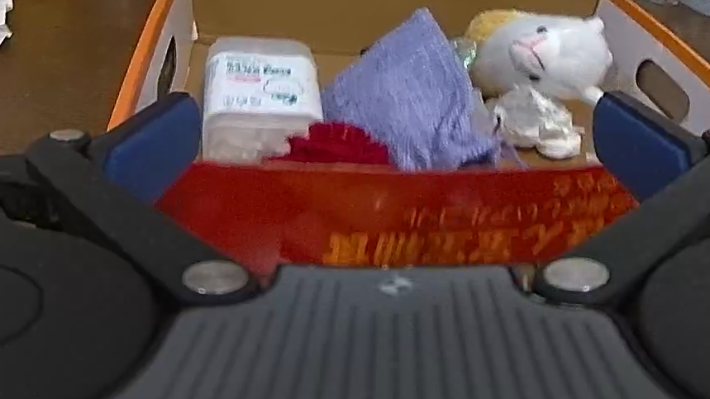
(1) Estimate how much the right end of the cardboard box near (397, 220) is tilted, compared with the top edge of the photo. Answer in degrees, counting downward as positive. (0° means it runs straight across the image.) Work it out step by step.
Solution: Ends: right (637, 209); left (157, 203)
Result: 1
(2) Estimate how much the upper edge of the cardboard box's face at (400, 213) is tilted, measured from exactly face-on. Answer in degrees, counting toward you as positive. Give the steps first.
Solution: Normal (right, down, forward): x=0.11, y=0.71, z=-0.69
Result: 47
